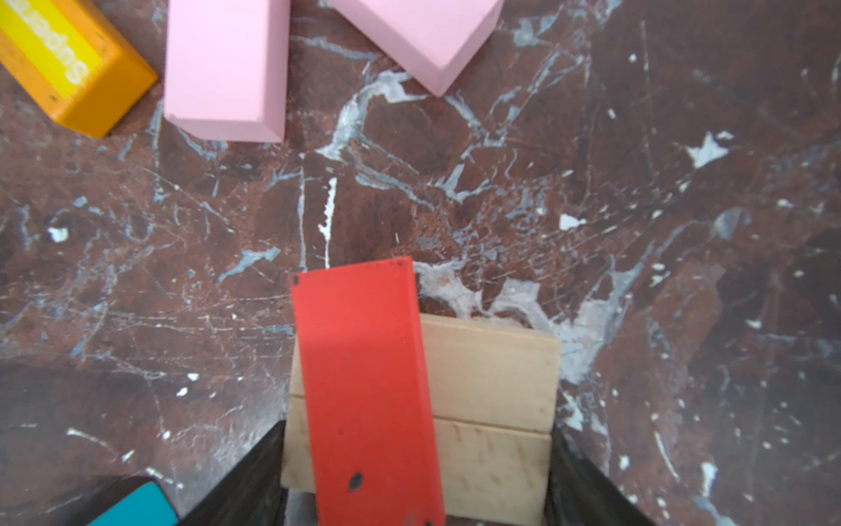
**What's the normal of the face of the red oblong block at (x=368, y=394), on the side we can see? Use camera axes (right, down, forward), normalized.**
x=0.02, y=-0.03, z=-1.00

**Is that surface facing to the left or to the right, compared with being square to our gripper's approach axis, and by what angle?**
to the left by 1 degree

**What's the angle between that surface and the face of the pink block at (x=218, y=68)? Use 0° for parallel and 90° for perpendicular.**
2 degrees

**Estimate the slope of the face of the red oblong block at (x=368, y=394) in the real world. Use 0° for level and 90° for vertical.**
1 degree

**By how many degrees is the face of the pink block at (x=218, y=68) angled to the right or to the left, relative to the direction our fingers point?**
to the left by 2 degrees

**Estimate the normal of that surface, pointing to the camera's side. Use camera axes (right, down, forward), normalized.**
x=0.01, y=0.00, z=-1.00

